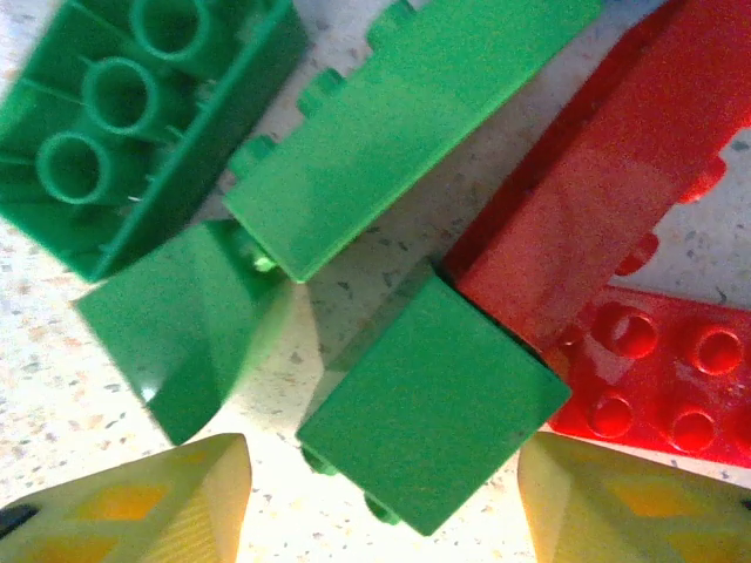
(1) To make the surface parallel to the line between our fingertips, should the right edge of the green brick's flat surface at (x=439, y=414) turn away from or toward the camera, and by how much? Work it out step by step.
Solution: Normal (right, down, forward): (-0.04, 0.17, -0.98)
Line between the fingertips: (1.00, -0.01, -0.01)
Result: turn it 1° away from the camera
